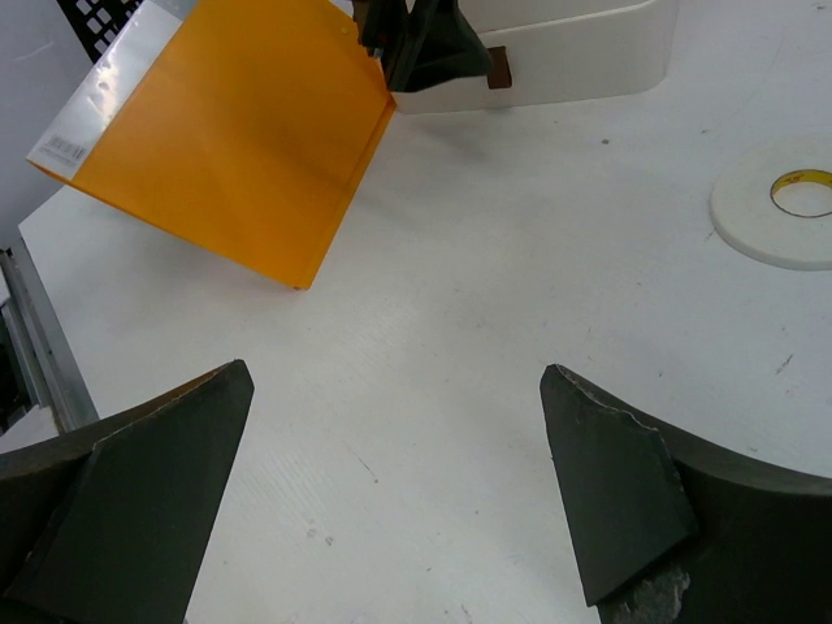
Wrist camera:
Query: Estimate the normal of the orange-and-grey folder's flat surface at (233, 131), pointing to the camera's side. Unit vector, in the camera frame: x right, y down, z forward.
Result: [0.42, -0.23, -0.88]
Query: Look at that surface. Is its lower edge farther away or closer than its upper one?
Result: Closer
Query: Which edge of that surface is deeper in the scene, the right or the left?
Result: Right
